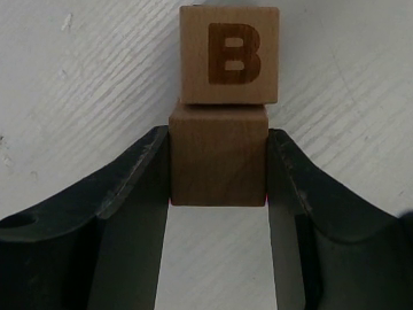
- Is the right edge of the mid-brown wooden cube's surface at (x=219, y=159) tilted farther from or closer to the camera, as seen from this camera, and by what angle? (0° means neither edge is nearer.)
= closer to the camera by 1°
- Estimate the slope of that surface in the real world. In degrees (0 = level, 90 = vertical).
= 5°
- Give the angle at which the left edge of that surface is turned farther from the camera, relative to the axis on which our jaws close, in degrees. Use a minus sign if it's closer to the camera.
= -2
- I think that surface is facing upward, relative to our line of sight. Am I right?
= no
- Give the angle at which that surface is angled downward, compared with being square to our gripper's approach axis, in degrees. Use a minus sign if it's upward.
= -38
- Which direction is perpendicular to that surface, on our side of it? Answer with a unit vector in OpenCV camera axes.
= x=-0.04, y=0.36, z=-0.93
